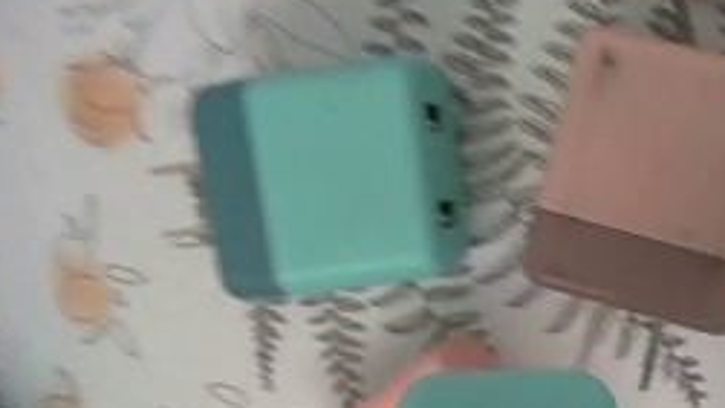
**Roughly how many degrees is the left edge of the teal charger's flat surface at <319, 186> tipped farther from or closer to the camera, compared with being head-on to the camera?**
22 degrees farther from the camera.

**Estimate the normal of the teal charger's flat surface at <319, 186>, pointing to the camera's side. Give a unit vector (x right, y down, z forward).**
x=-0.35, y=0.07, z=-0.94

